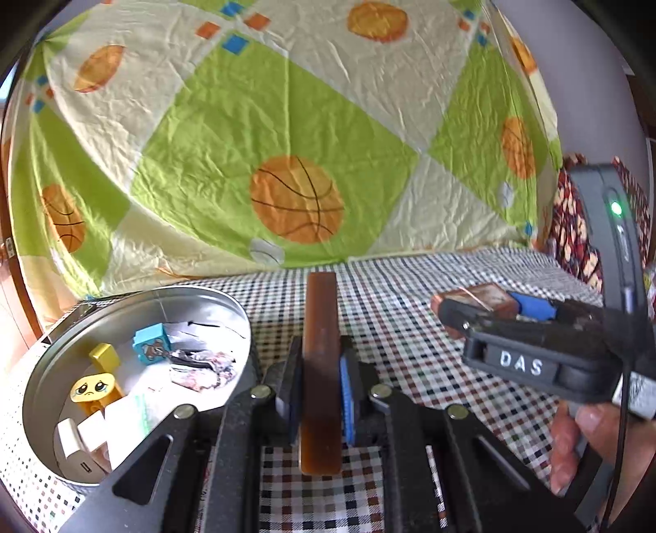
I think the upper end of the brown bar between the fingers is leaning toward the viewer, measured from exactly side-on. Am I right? no
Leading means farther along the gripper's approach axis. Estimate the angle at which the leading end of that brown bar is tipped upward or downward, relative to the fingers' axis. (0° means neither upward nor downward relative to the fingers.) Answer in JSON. {"direction": "up", "degrees": 34}
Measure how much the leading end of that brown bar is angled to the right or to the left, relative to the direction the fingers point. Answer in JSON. {"direction": "right", "degrees": 2}
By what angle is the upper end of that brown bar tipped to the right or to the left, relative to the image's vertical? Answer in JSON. {"direction": "right", "degrees": 1}
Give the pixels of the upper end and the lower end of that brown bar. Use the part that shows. [323, 272] and [320, 475]
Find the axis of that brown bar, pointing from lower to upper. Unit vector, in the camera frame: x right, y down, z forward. (0.00, -0.72, 0.69)
